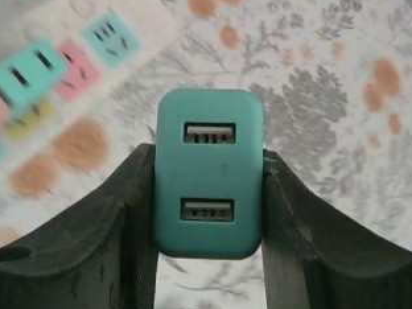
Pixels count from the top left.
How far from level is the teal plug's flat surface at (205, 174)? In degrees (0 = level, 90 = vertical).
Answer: 33°
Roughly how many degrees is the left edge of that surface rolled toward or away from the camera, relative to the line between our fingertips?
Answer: toward the camera by 1°
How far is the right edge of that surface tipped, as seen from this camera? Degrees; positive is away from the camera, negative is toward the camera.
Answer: 0
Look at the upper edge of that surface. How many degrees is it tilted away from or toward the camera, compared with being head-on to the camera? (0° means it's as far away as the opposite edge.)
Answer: away from the camera by 1°
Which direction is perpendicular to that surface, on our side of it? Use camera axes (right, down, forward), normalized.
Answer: (0.01, -0.06, -1.00)
